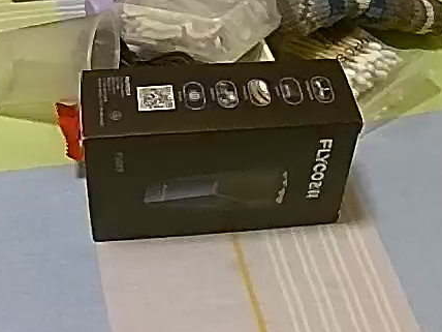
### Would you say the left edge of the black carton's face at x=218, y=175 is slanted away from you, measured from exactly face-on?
No.

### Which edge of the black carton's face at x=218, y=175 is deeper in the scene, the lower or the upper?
The lower edge.

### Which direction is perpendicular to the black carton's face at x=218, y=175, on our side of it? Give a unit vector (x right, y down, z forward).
x=0.14, y=0.74, z=-0.66

